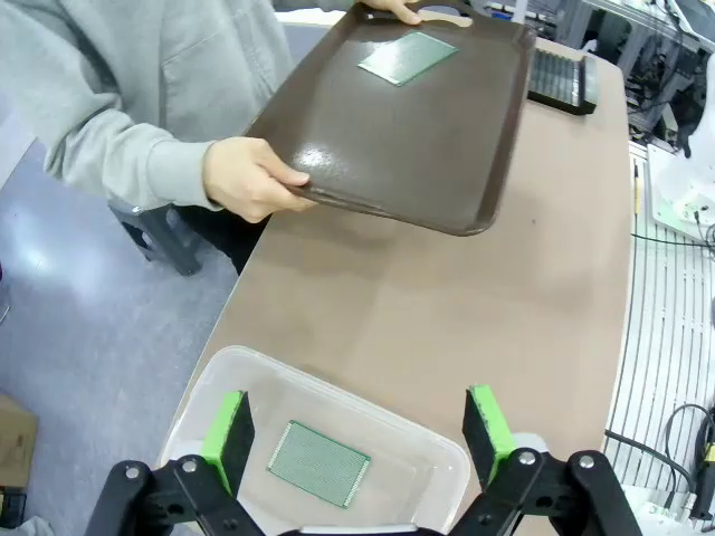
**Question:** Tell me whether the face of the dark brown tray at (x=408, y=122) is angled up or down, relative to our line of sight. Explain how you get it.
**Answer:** Normal (right, down, forward): [-0.15, -0.42, -0.89]
Result: Up.

